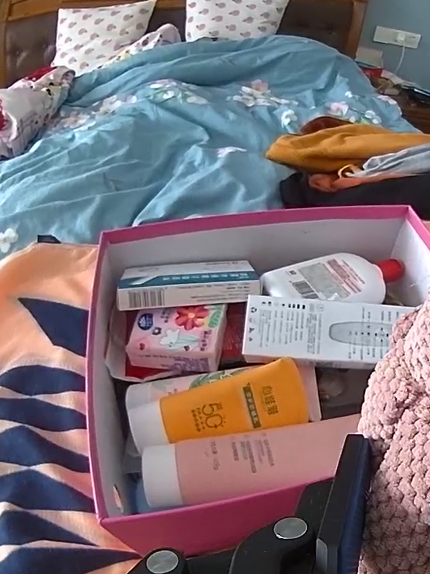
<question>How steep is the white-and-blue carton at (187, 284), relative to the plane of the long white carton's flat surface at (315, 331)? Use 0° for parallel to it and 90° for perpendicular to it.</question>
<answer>15 deg</answer>
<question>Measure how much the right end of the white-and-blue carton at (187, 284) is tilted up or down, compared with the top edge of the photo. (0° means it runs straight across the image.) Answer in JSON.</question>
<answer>{"direction": "up", "degrees": 5}</answer>
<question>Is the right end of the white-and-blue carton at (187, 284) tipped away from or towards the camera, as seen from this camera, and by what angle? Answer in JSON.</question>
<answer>{"direction": "away", "degrees": 4}</answer>
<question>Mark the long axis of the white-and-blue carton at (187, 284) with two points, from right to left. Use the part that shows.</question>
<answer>(260, 279) and (115, 291)</answer>
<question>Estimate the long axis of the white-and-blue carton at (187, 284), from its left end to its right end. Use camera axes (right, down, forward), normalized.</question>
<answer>x=0.99, y=-0.07, z=0.14</answer>
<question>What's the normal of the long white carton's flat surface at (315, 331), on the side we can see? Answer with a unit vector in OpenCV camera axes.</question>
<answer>x=-0.16, y=-0.34, z=-0.93</answer>
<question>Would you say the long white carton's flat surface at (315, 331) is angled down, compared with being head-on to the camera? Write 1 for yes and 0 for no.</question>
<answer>0</answer>
